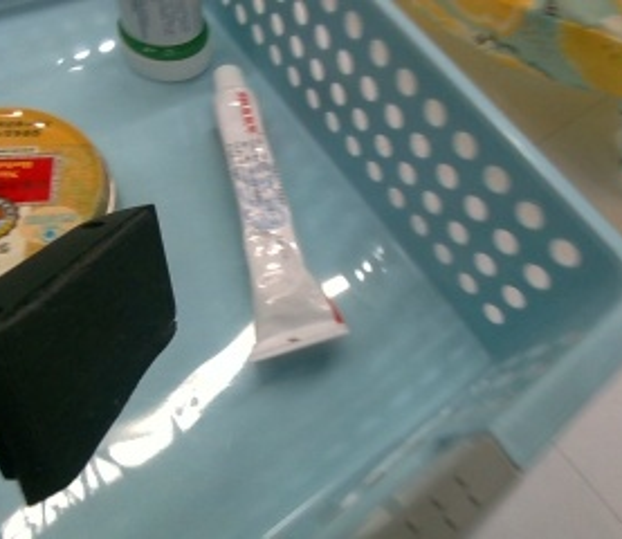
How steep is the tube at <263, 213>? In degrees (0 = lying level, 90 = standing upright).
2°.
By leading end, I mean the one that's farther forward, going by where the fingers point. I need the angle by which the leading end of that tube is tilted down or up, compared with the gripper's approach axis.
52° up.
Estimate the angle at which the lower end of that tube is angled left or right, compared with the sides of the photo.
15° right.
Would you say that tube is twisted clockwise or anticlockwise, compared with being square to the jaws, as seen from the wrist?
Anticlockwise.
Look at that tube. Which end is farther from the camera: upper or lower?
Upper.
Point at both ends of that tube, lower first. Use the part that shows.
<298, 348> and <225, 65>
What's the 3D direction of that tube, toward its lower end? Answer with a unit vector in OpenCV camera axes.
x=0.25, y=0.90, z=-0.36
